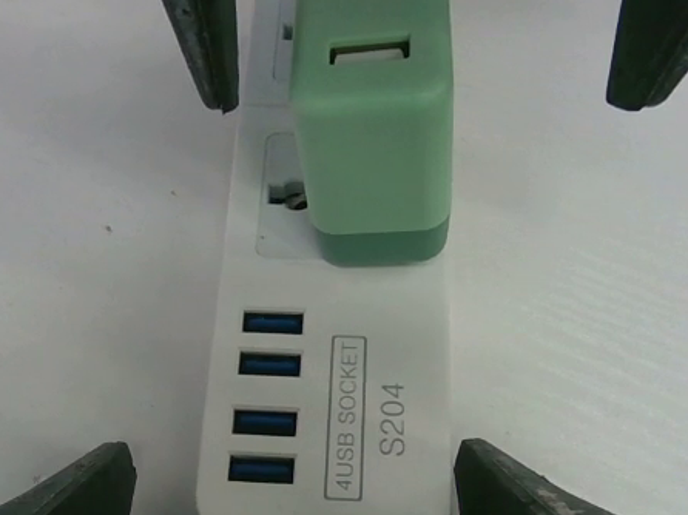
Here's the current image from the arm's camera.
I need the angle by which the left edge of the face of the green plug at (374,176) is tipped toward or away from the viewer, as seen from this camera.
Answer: 1 deg away from the viewer
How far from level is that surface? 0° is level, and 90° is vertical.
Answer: 88 deg
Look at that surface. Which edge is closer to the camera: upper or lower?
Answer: the upper edge
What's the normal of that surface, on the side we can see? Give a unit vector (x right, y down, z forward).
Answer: x=-0.04, y=0.83, z=-0.55
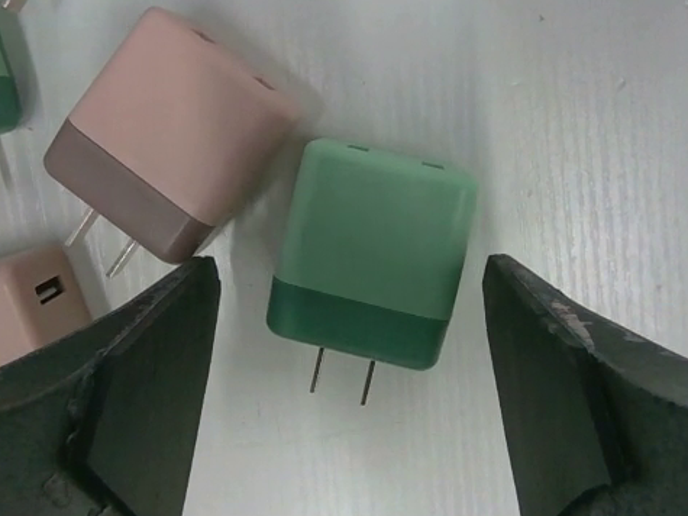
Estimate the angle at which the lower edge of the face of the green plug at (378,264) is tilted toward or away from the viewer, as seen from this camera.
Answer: 13 deg away from the viewer
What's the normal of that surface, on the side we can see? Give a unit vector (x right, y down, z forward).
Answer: x=-0.09, y=0.22, z=-0.97
